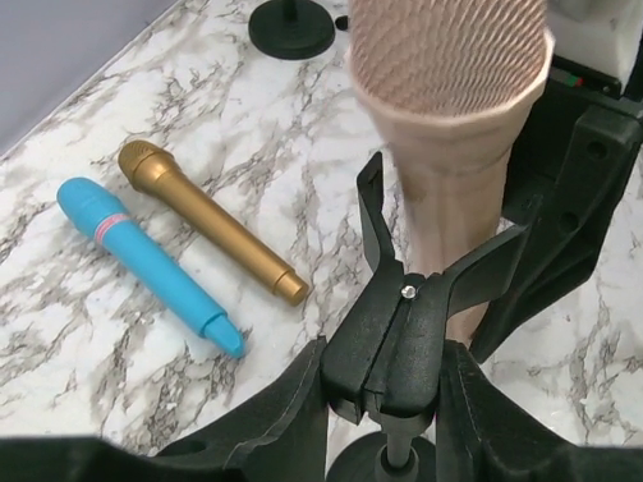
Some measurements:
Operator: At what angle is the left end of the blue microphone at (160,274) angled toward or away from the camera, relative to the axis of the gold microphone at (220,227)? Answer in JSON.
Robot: {"direction": "none", "degrees": 0}
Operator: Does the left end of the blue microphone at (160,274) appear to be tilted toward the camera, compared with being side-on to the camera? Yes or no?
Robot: no
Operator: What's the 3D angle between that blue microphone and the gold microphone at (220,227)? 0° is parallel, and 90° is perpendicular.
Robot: 1°
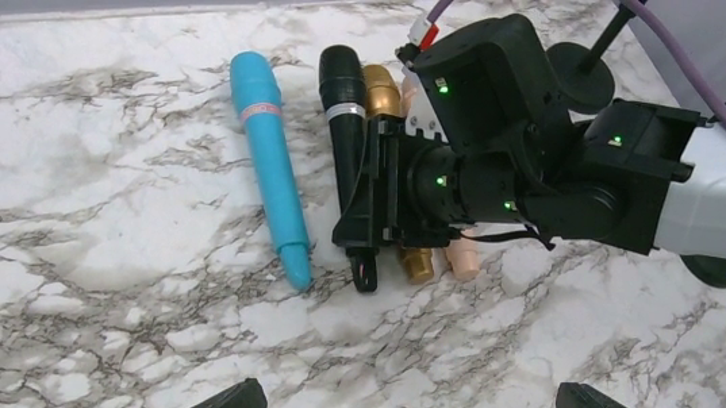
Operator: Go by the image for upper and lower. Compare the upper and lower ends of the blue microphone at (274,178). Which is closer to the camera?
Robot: lower
